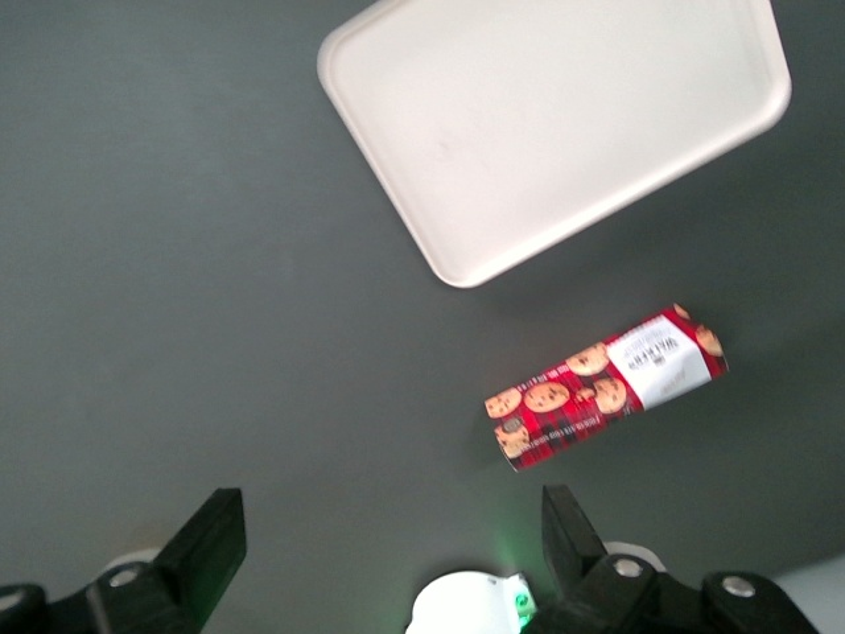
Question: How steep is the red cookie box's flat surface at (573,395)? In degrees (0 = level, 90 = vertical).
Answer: 73 degrees

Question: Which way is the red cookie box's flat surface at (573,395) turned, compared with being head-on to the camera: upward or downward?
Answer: up

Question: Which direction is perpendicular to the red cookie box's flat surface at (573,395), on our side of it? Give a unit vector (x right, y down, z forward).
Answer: (-0.46, -0.69, -0.56)

